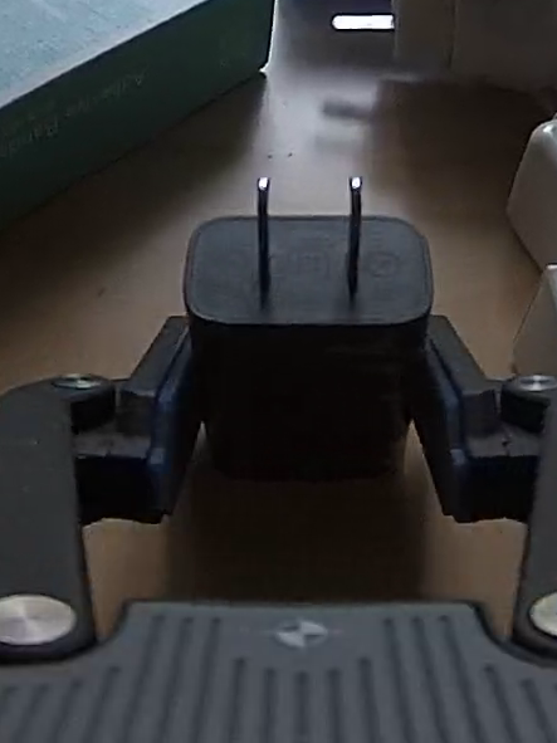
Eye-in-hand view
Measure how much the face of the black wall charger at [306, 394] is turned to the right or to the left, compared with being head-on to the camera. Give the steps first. Normal (right, down, forward): [-0.04, 0.75, -0.66]
Result: 1° to the left
